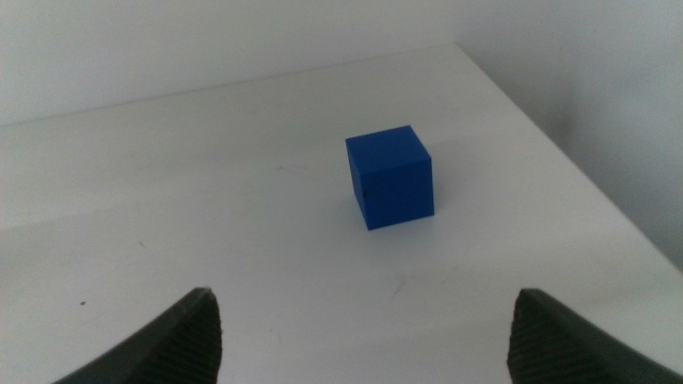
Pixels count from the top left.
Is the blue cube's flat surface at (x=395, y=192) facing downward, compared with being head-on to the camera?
Yes.

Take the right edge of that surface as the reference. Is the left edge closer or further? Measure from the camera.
Closer.

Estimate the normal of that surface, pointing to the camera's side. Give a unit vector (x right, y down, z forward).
[0.16, 0.58, -0.80]

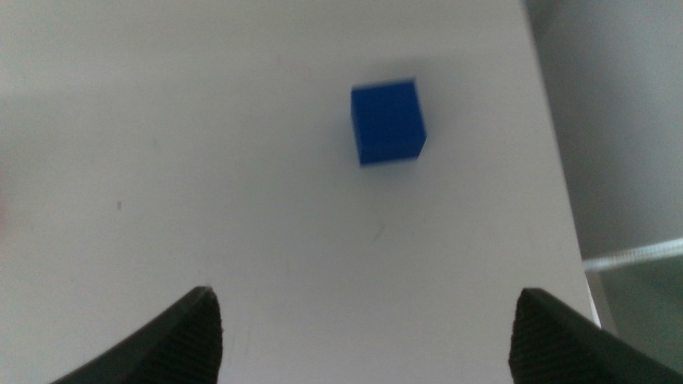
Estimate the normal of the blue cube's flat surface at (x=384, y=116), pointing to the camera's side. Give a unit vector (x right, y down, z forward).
[-0.02, -0.30, -0.95]

